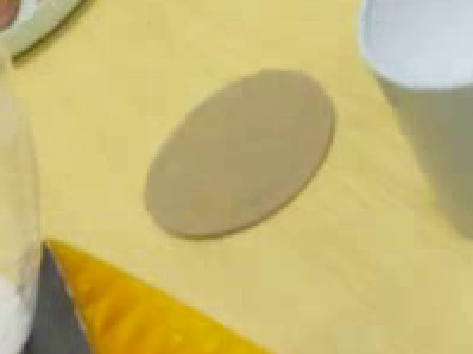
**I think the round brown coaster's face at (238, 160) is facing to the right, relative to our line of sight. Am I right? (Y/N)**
N

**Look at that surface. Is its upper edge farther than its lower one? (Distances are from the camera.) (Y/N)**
Y

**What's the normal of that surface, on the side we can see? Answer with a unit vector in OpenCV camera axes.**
(-0.50, -0.59, -0.63)

